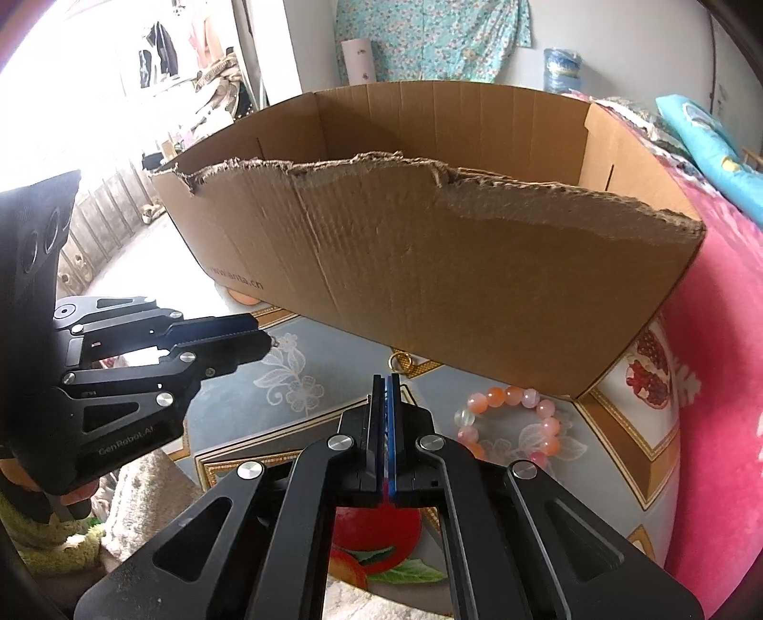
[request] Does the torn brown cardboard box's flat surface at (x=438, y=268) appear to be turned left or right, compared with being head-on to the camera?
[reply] left
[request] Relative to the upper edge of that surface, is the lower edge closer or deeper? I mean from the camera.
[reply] deeper
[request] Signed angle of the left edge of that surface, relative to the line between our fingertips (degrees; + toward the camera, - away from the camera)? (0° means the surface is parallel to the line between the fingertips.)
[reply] -23
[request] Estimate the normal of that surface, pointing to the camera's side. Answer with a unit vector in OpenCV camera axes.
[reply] x=-0.40, y=0.76, z=-0.52
